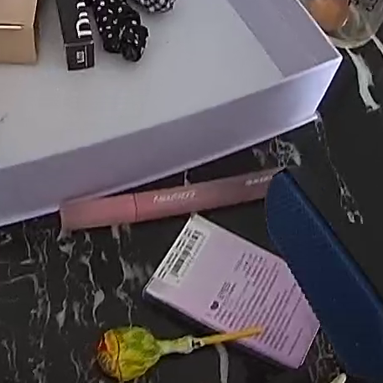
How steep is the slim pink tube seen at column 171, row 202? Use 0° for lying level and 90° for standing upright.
0°
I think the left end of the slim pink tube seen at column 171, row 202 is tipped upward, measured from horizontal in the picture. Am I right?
no
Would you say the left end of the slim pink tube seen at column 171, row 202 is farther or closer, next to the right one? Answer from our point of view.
closer
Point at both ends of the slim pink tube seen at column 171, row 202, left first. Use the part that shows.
column 59, row 217 and column 281, row 180
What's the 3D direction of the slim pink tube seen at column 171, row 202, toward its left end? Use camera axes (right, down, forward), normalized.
[-0.95, 0.15, -0.27]
